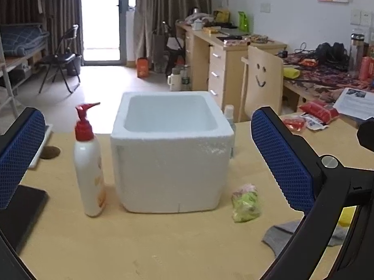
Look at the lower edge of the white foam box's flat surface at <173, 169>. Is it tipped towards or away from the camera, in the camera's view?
Away
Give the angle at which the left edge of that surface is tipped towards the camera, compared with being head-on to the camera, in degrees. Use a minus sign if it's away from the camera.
6
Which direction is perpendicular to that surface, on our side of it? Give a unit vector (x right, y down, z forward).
(0.13, 0.54, -0.83)
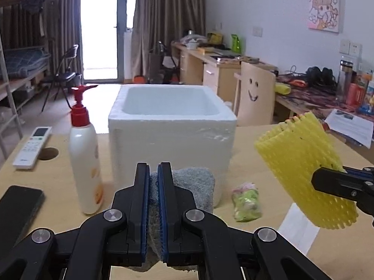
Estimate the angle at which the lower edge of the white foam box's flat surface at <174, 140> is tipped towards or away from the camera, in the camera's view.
Away by 28 deg
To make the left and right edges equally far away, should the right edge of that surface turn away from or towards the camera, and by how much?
Turn it towards the camera by 7 deg
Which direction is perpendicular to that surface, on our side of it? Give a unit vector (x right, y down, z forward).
(0.15, 0.47, -0.87)
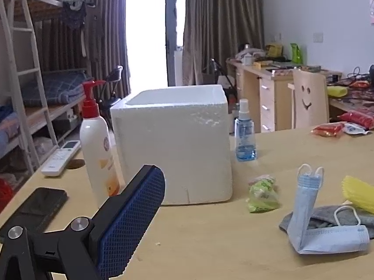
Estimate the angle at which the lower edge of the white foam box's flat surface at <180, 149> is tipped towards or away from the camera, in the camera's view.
Away by 22 deg
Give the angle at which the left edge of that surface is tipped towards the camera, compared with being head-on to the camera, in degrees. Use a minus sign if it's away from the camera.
-5
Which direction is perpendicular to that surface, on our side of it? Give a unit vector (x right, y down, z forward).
(-0.06, 0.34, -0.94)
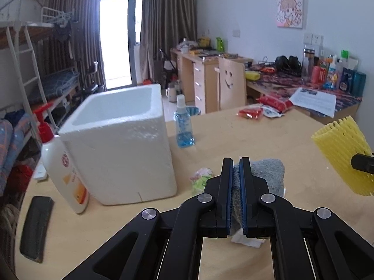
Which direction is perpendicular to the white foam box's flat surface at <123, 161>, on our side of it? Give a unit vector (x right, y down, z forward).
(0.18, 0.52, -0.83)
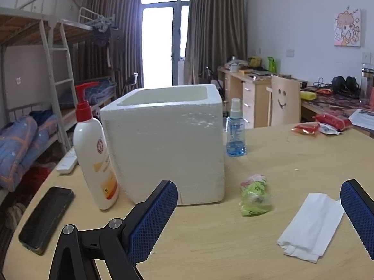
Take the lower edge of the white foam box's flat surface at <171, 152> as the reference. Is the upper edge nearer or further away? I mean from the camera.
Nearer
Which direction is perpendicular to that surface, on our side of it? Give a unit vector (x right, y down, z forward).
(-0.06, 0.41, -0.91)
